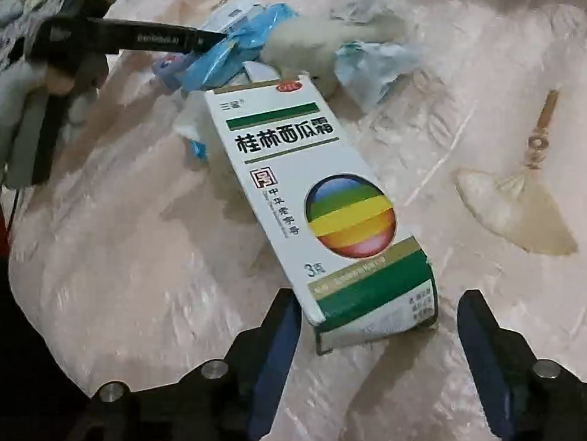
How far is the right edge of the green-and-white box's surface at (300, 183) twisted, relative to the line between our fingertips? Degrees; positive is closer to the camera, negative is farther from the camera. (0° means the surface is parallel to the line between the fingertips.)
-14

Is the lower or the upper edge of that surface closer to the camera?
Lower.

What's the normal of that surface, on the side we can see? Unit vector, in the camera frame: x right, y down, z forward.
x=0.07, y=-0.54, z=-0.84

